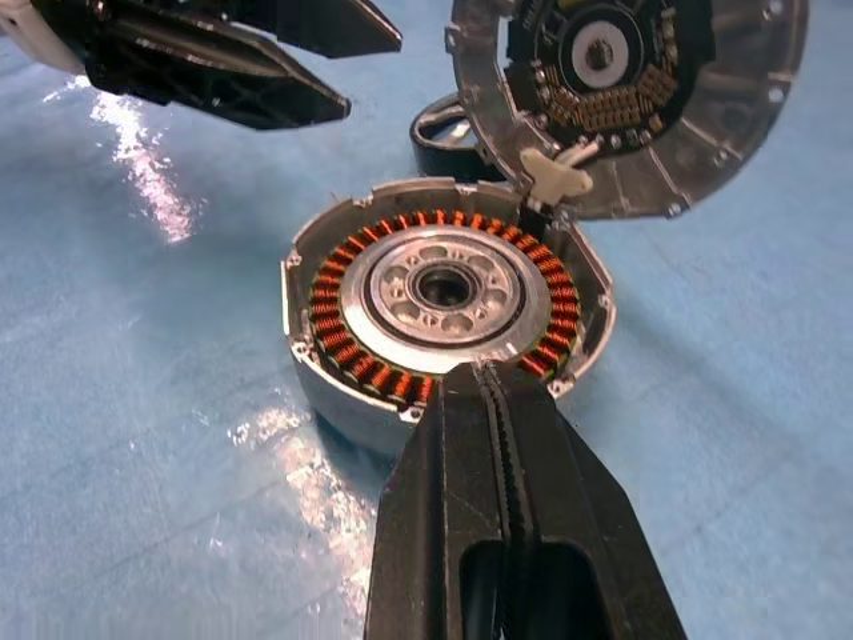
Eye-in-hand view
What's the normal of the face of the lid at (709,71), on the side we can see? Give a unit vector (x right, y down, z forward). (-0.68, 0.40, -0.62)
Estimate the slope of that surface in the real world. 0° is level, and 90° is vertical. 78 degrees
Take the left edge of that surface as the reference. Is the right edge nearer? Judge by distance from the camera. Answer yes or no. yes
